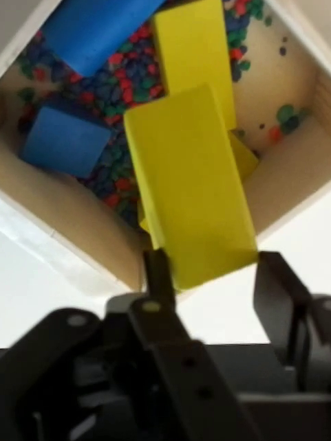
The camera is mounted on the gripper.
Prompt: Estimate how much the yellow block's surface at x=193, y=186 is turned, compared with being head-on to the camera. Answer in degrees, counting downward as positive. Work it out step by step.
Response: Normal (right, down, forward): [0.03, -0.06, -1.00]
Result: -7

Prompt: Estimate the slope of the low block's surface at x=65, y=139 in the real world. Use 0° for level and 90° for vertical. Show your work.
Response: Normal (right, down, forward): [0.20, 0.66, -0.73]
Up: [0.05, 0.52, -0.85]
Result: 14 degrees

